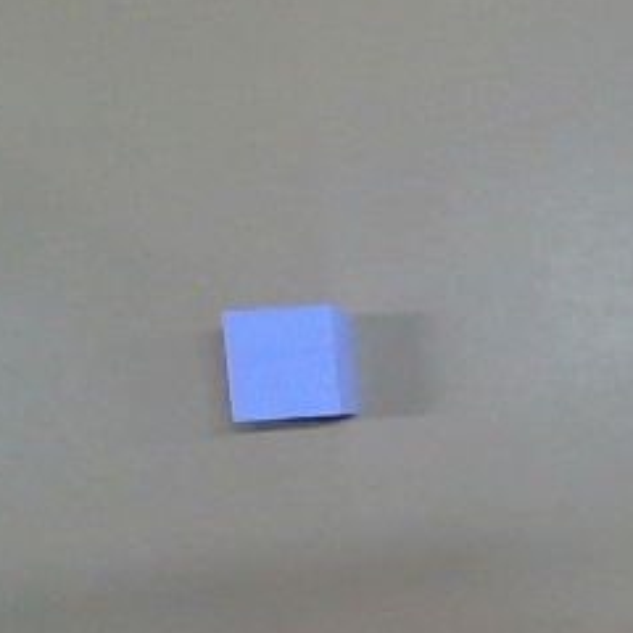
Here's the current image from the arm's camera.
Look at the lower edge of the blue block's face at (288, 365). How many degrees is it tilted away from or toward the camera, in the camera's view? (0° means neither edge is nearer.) toward by 2 deg
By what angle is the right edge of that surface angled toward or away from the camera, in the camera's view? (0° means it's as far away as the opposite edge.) toward by 14 deg
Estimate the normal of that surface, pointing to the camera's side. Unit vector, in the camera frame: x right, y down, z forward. [-0.22, -0.07, -0.97]
